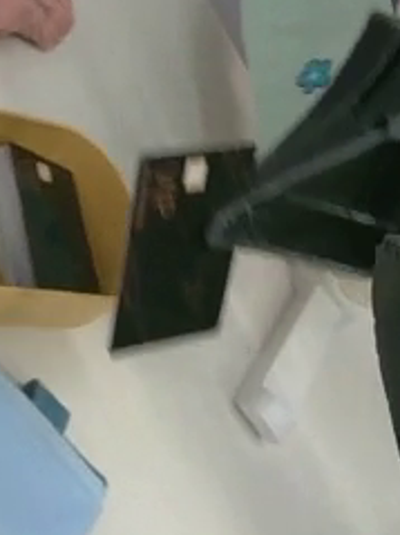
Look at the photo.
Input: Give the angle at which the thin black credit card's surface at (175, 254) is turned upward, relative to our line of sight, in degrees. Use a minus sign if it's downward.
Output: -25
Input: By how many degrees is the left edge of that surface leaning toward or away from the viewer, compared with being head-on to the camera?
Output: toward the viewer by 31°
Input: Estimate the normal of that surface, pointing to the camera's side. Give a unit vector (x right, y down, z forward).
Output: [0.49, 0.39, -0.78]
